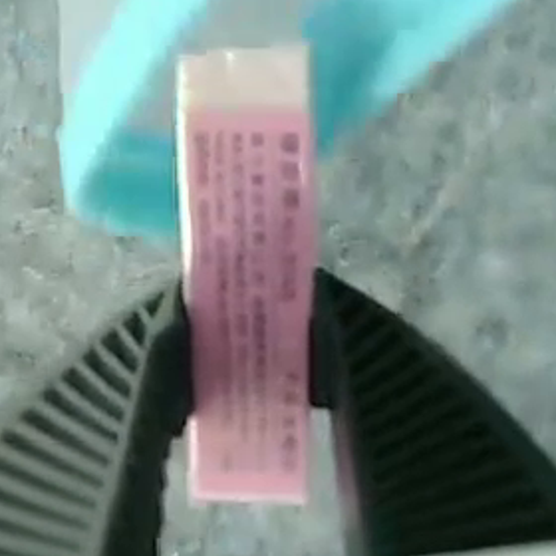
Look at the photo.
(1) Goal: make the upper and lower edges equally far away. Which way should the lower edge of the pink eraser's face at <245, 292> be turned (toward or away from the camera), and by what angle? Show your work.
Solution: Normal (right, down, forward): [-0.04, 0.41, -0.91]
Result: turn it 25 deg toward the camera
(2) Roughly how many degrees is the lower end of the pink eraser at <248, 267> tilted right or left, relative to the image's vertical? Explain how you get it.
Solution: Ends: lower <245, 503>; upper <251, 43>
Result: 1 deg left
